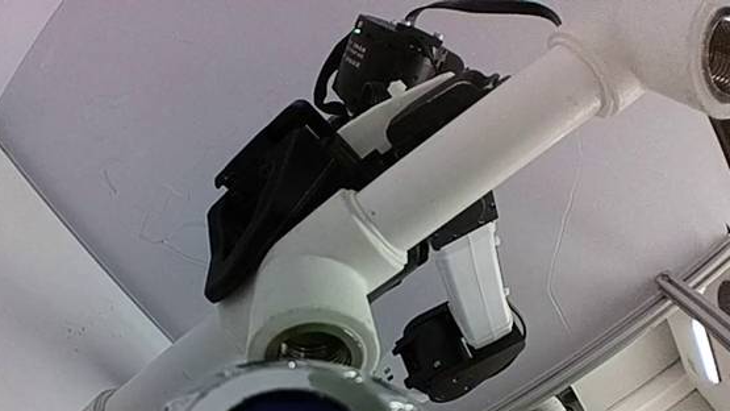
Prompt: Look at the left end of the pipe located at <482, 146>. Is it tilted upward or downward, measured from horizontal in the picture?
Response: Down

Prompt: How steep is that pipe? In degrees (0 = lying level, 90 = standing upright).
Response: 87°

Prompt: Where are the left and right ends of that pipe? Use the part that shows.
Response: <374, 225> and <590, 68>

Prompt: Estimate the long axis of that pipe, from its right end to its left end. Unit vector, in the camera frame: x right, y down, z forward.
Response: x=-0.78, y=0.60, z=0.16

